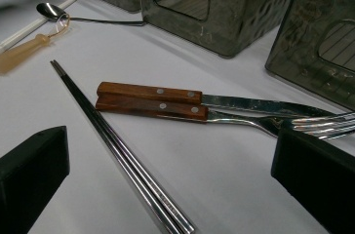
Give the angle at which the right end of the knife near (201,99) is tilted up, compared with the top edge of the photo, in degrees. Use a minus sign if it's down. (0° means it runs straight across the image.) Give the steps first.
Ends: right (332,115); left (97,86)
Result: -7

